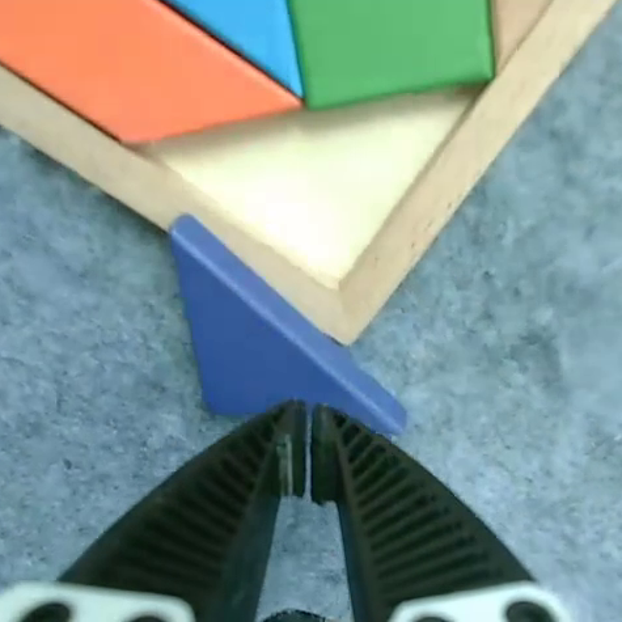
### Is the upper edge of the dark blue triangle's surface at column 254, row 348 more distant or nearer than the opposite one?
nearer

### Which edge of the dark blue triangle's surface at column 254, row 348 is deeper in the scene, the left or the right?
left

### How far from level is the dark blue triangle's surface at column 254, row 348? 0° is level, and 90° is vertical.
14°

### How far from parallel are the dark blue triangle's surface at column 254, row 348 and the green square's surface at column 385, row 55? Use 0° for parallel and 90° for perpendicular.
14°

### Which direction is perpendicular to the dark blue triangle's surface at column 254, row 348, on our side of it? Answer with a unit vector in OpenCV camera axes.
(-0.21, 0.53, -0.82)

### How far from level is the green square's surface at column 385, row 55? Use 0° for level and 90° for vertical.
1°

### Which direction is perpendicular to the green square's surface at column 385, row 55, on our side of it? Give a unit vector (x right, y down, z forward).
(-0.06, 0.36, -0.93)

